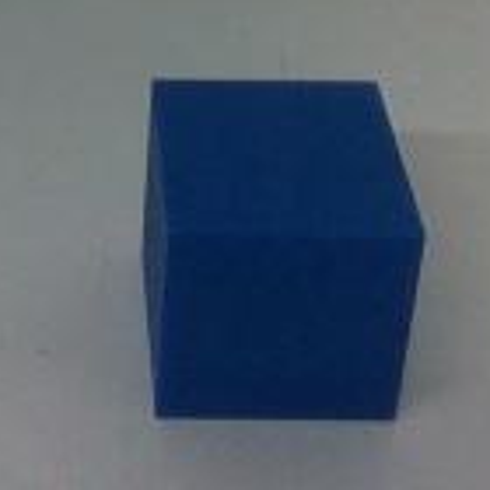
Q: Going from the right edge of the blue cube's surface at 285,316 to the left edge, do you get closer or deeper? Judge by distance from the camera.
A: closer
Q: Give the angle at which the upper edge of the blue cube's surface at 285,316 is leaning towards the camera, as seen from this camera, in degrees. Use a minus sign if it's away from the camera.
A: 45
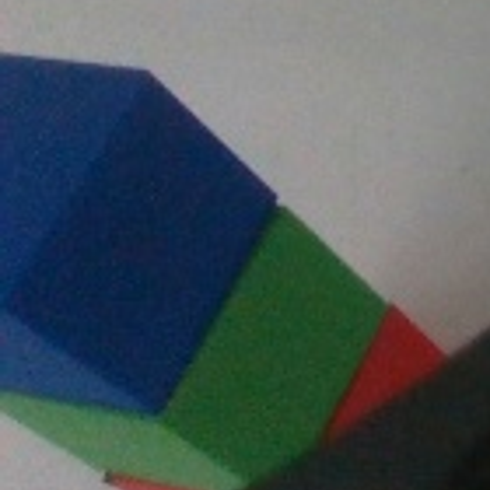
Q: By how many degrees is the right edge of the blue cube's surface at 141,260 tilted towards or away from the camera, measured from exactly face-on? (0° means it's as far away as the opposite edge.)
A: away by 45 degrees
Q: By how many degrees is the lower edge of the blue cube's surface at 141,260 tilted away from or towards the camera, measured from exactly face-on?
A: away by 10 degrees
